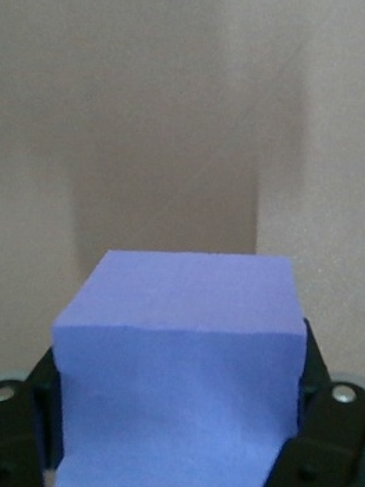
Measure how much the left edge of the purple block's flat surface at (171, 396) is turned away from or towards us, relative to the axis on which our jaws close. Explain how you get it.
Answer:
Normal (right, down, forward): x=-0.09, y=0.27, z=-0.96
Line between the fingertips: x=1.00, y=-0.01, z=-0.08
Result: 1 degree away
